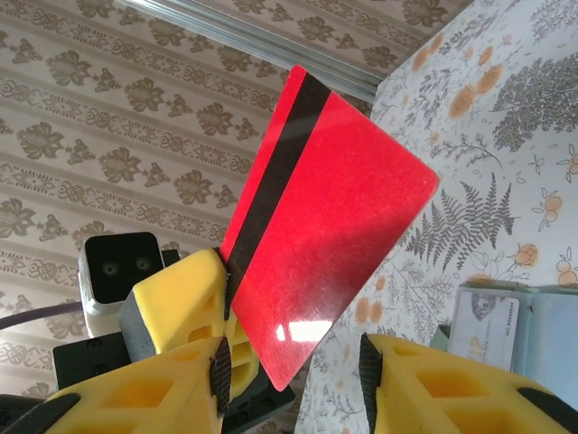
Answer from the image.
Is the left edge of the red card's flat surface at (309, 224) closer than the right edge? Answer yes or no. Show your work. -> Normal (right, down, forward): (-0.76, 0.08, -0.65)
Result: no
